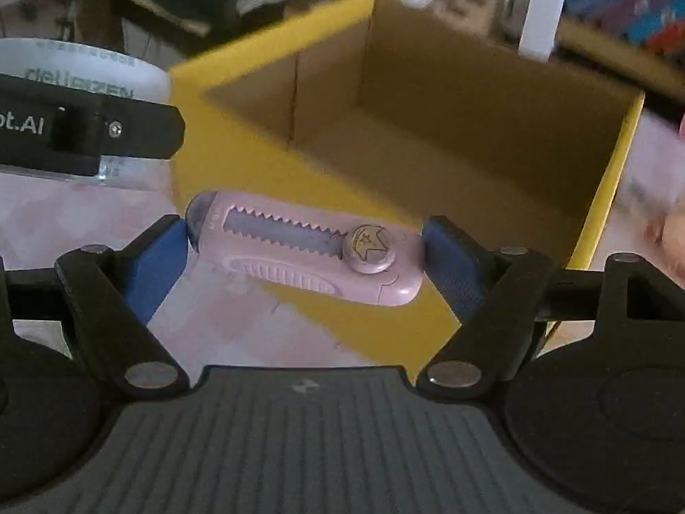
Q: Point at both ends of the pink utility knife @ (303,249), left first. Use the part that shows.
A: (184,219) and (423,273)
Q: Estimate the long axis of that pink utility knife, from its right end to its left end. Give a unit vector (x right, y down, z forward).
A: [-0.98, -0.21, -0.03]
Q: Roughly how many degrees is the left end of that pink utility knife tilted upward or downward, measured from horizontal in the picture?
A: 13° up.
